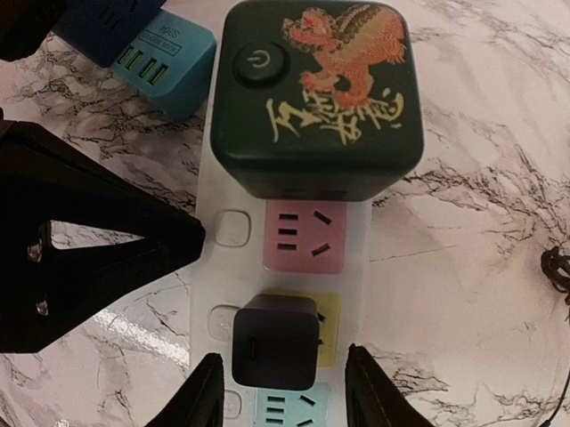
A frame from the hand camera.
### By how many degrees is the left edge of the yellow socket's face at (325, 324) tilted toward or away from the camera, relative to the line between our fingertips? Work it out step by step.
Normal (right, down, forward): (-0.05, -0.10, -0.99)
Line between the fingertips: (1.00, -0.01, 0.02)
Result: 4 degrees away from the camera

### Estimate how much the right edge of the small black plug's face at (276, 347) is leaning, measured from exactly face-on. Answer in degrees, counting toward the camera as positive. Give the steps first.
Normal (right, down, forward): (-0.08, -0.13, -0.99)
Result: 7

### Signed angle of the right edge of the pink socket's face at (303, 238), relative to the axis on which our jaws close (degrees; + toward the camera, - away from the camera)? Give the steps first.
Normal (right, down, forward): (-0.05, -0.09, -0.99)
Line between the fingertips: (1.00, -0.01, 0.02)
Result: 4

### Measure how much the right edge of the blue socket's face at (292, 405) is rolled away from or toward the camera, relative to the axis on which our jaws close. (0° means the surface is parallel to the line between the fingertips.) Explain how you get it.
Normal (right, down, forward): (-0.05, -0.10, -0.99)
Line between the fingertips: (1.00, -0.01, 0.02)
Result: 4 degrees toward the camera

